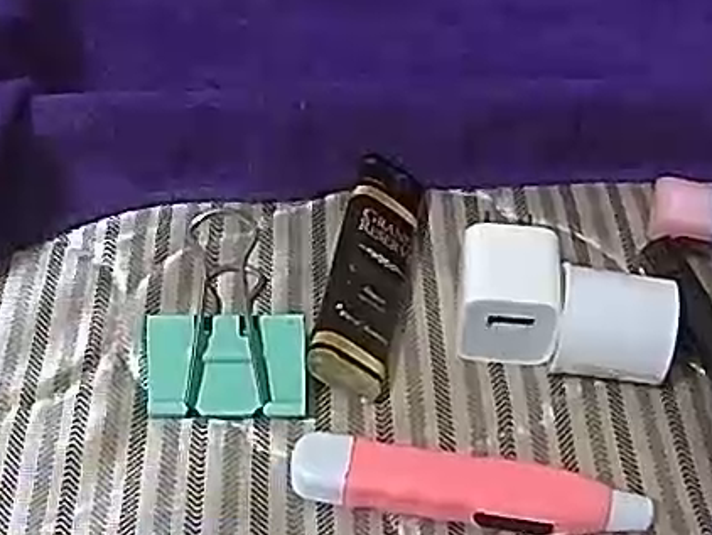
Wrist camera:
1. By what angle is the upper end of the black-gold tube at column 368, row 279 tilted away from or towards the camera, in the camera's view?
40 deg away
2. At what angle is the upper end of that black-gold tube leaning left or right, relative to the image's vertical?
14 deg right
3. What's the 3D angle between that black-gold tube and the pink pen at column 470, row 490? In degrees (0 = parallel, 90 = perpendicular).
89 deg
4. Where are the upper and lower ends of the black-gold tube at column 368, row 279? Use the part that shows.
column 396, row 162 and column 339, row 396
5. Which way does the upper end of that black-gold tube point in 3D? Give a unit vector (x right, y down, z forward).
x=0.19, y=-0.74, z=0.64
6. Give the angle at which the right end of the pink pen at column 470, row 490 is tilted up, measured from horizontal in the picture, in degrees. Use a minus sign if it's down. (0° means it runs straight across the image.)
-8
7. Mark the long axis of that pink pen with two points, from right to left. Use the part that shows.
column 653, row 513 and column 287, row 460
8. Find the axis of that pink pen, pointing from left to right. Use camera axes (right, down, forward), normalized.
x=0.99, y=0.14, z=-0.09
